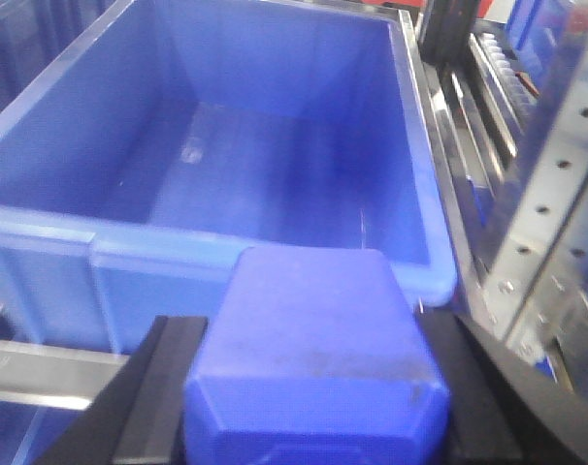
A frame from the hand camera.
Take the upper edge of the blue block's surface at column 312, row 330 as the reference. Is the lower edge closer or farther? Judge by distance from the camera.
Closer
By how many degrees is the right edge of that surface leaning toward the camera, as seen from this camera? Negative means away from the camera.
-5
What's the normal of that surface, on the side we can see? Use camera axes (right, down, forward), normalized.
(0.04, -0.91, -0.41)
